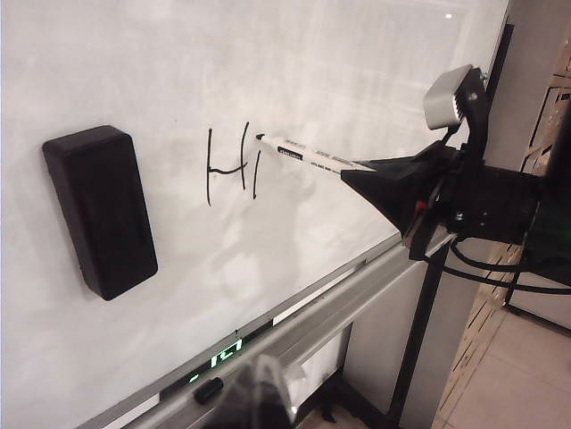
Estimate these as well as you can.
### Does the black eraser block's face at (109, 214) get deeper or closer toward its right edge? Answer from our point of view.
deeper

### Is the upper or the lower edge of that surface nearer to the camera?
upper

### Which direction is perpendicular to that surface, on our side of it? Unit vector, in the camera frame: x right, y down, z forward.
[0.75, 0.36, -0.55]

